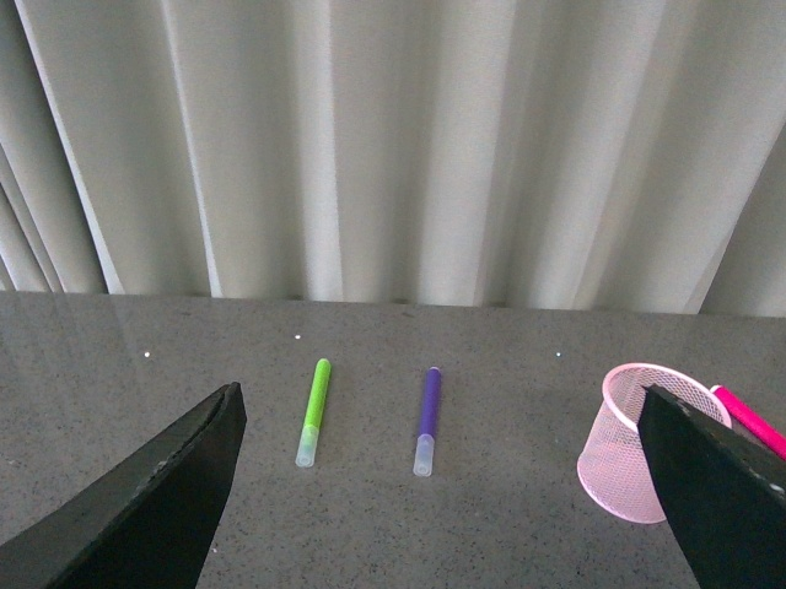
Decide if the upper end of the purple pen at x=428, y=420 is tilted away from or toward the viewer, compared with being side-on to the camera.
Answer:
Away.
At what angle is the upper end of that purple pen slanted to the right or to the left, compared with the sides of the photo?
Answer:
7 degrees right.
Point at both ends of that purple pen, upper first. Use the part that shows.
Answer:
x=435, y=367 and x=421, y=476
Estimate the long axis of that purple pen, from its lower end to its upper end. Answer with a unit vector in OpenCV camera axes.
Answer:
(0.15, -0.52, 0.84)
